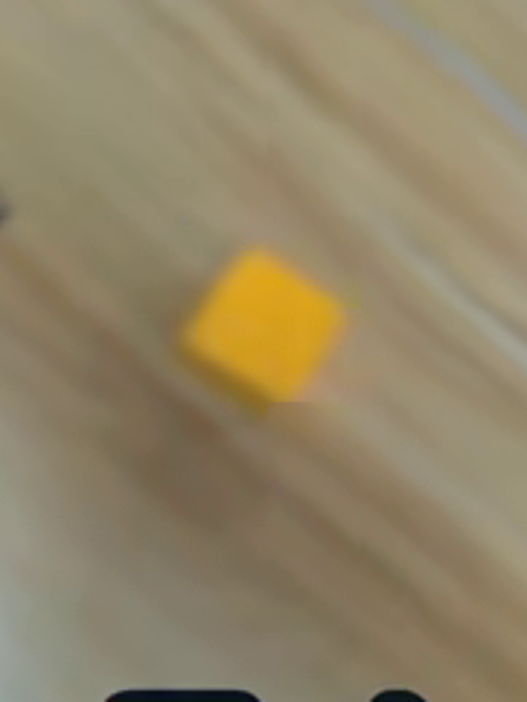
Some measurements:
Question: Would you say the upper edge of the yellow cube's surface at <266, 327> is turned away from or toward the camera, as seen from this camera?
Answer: away

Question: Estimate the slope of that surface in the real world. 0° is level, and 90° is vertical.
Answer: 3°

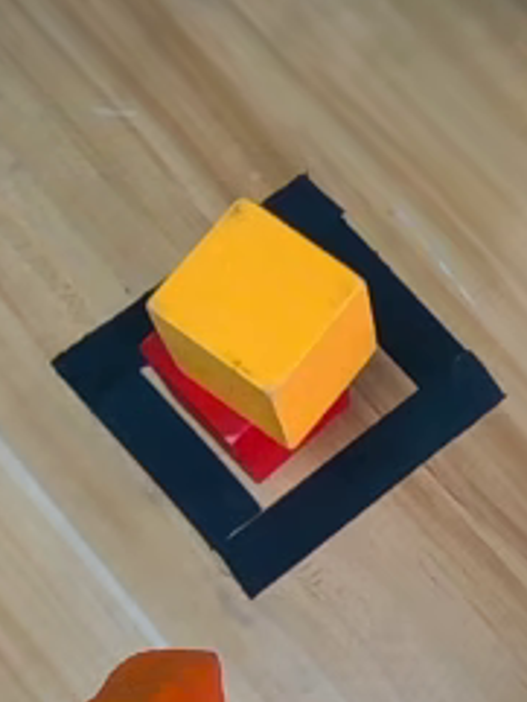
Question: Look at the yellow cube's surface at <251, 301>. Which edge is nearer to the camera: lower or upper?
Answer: lower

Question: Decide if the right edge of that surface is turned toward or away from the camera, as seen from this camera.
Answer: toward

